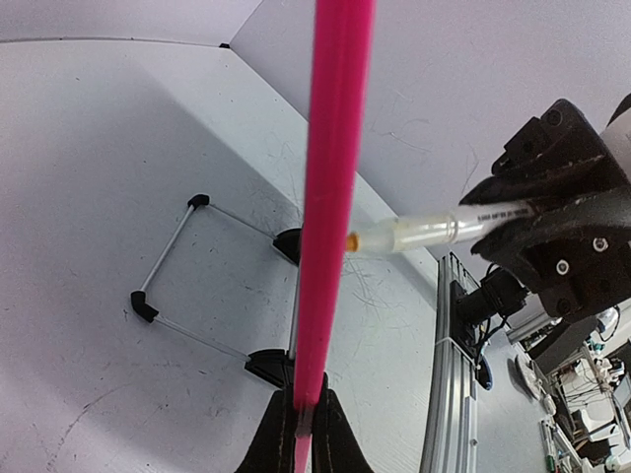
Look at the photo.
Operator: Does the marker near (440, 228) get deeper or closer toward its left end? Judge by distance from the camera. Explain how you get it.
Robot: Ends: left (346, 249); right (534, 206)
Axis, right to left (right, down, forward): [-0.92, 0.17, -0.35]
Result: closer
